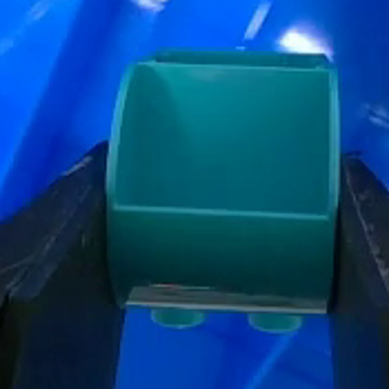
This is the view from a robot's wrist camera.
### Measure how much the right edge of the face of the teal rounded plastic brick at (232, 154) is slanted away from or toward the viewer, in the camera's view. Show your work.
Normal (right, down, forward): (-0.05, -0.27, -0.96)
Result: 1° toward

